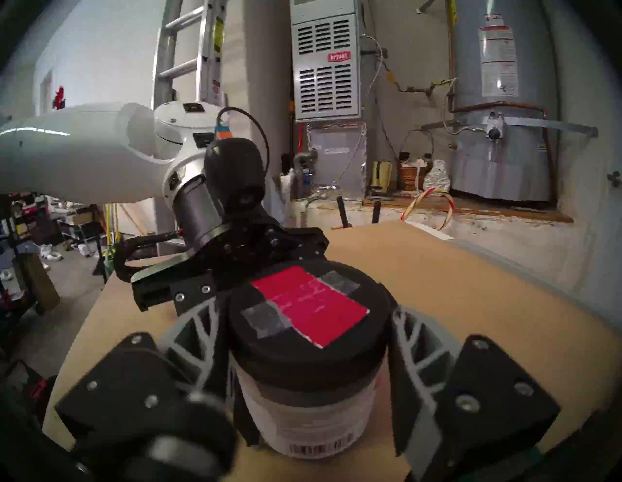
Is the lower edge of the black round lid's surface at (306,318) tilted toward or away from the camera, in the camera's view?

Toward.

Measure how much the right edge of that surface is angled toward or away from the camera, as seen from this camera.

Toward by 1 degree.

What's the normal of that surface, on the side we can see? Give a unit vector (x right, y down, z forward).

[-0.01, -0.87, -0.49]

